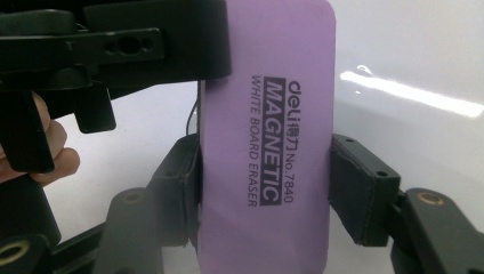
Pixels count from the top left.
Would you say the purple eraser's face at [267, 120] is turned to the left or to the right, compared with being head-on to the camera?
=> right
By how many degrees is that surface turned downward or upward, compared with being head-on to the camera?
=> 0°
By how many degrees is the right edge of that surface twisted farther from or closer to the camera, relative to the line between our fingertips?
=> farther by 12°
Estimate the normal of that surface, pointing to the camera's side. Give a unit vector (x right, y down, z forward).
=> x=0.22, y=0.06, z=-0.97
